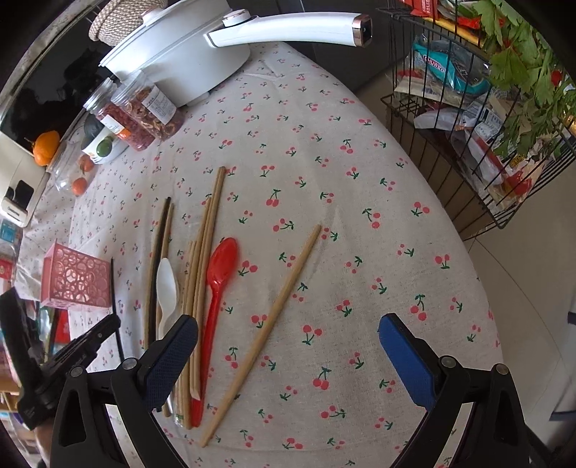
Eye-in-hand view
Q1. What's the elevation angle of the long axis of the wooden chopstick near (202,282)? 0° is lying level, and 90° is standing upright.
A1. 2°.

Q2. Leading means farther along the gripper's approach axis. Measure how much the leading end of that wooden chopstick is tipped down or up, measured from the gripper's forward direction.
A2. 59° up.

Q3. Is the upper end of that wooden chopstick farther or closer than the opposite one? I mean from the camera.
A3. Farther.

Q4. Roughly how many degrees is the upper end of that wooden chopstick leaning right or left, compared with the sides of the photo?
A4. 6° right.

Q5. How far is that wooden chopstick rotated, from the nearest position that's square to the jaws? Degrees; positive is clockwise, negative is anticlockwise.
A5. 3

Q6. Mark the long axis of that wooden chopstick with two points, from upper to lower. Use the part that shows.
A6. (223,166) and (197,399)

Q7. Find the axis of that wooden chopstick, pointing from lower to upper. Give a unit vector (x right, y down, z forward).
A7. x=0.05, y=-0.93, z=0.36

